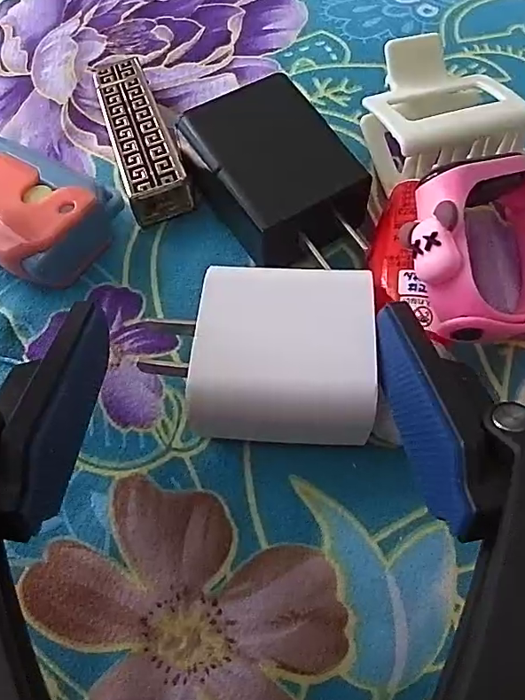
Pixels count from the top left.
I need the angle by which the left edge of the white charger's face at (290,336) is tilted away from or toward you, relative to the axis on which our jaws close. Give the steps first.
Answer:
Normal (right, down, forward): [-0.04, -0.47, -0.88]
Line between the fingertips: [1.00, -0.01, 0.05]
Result: 5 degrees away from me.
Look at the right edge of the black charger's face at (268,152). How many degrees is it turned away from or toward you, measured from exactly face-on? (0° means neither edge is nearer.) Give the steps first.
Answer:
Normal (right, down, forward): [-0.01, -0.29, -0.96]
Result: 1 degree toward me.
